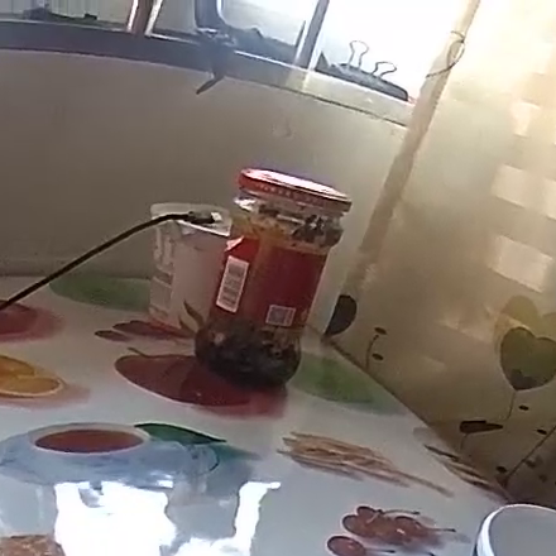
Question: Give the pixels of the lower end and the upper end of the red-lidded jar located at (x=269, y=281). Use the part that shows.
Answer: (x=237, y=386) and (x=301, y=178)

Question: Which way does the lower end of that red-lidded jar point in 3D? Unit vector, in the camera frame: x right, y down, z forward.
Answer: [-0.28, 0.94, 0.18]

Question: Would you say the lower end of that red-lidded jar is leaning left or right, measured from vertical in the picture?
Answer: left

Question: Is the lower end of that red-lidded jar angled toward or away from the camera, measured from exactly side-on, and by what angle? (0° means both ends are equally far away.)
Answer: 11 degrees away

